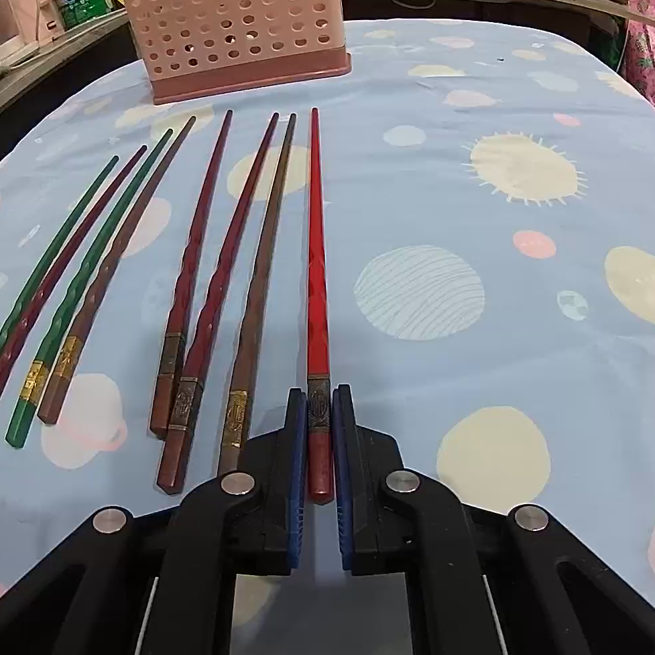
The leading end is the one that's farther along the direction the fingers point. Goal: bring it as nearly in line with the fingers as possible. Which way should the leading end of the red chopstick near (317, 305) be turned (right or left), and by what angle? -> Turn it 1 deg right.
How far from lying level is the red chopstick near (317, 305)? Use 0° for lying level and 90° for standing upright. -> 0 deg.
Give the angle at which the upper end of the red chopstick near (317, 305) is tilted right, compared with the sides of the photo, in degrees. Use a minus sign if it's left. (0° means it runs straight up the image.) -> -1
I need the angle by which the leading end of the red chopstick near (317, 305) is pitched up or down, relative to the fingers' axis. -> 35 deg up.
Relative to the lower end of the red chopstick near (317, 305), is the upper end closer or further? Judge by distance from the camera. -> Further.
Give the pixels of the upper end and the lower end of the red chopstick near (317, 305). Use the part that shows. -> (314, 108) and (320, 503)
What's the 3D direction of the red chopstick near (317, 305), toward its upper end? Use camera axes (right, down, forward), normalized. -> (-0.03, -0.81, 0.59)
